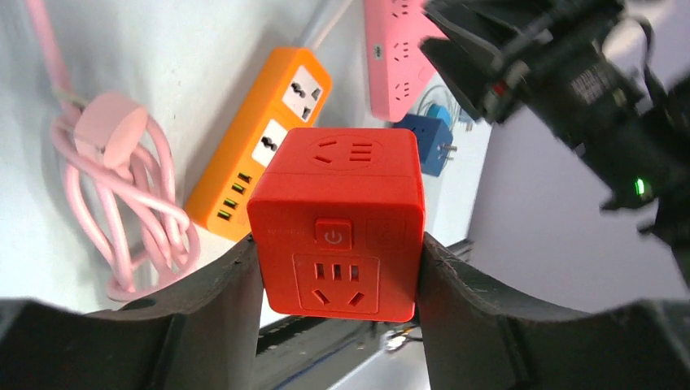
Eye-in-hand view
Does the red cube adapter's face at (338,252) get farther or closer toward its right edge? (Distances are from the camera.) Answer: closer
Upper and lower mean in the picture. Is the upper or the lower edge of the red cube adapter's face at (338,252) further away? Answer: the lower edge
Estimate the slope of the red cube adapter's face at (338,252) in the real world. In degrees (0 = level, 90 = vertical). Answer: 56 degrees
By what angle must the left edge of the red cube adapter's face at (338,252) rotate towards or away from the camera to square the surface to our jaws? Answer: turn it towards the camera by 5 degrees
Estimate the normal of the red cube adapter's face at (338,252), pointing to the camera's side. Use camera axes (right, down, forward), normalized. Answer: (-0.10, 0.53, -0.84)
